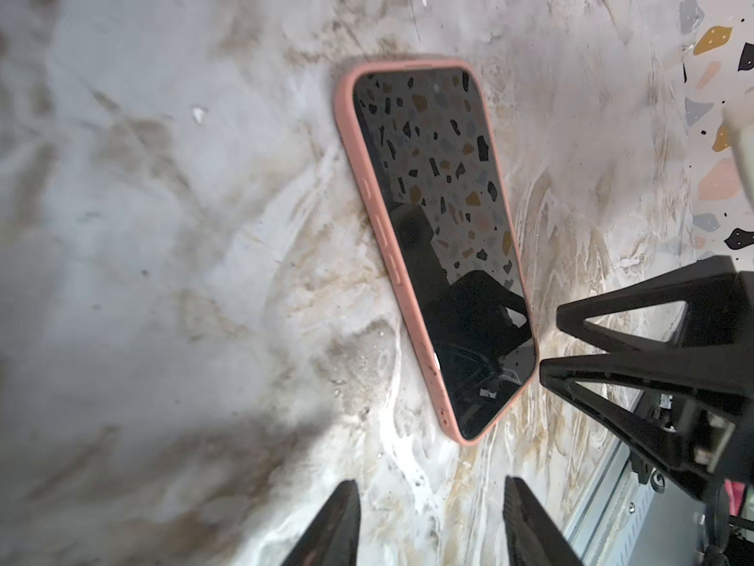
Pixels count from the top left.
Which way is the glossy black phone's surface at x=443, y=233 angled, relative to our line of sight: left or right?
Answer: right
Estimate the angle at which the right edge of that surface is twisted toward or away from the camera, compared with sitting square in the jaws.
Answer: away by 42 deg
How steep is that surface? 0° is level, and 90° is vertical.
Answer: 1 deg
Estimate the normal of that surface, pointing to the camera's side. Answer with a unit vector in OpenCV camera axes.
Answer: (0.55, -0.04, -0.83)
